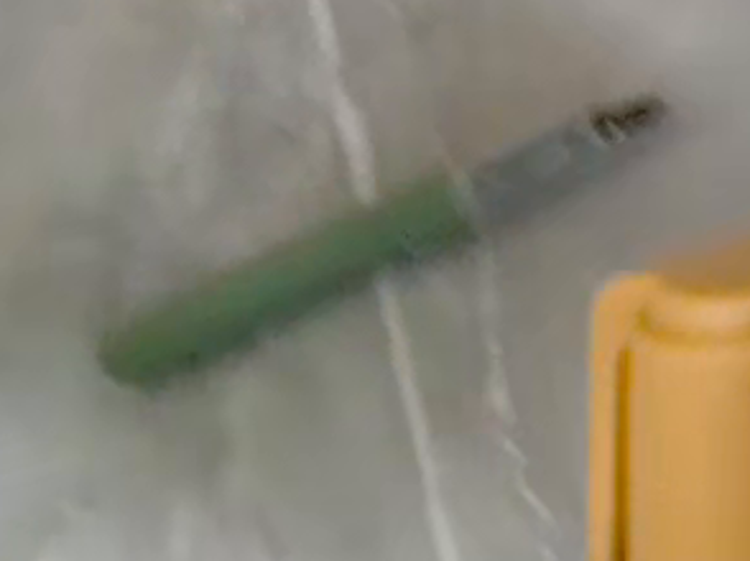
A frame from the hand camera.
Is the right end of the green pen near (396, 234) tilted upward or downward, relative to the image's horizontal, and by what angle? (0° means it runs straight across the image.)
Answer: Upward by 24 deg
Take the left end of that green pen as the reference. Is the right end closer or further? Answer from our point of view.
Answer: Closer
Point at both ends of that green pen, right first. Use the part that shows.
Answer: (667, 112) and (102, 367)
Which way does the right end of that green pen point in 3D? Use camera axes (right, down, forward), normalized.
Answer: [0.88, -0.34, -0.33]
